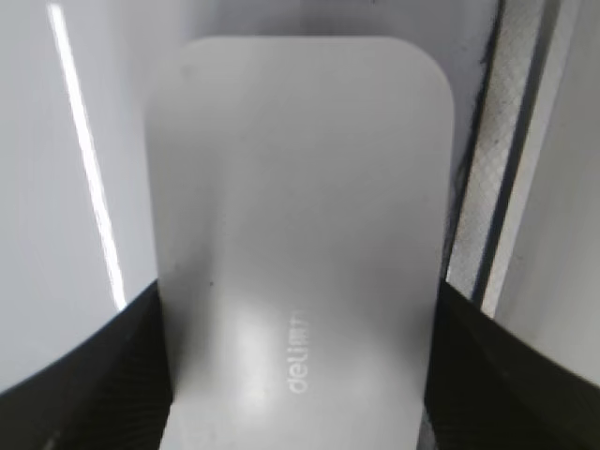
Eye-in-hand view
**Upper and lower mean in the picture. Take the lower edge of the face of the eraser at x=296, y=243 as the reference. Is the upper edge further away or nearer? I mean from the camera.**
Nearer.

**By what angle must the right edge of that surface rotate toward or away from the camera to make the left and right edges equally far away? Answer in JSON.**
{"turn": "none", "degrees": 0}

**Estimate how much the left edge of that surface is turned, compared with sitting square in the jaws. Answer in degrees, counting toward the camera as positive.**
-1

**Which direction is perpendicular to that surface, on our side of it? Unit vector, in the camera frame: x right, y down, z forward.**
[0.00, 0.28, -0.96]

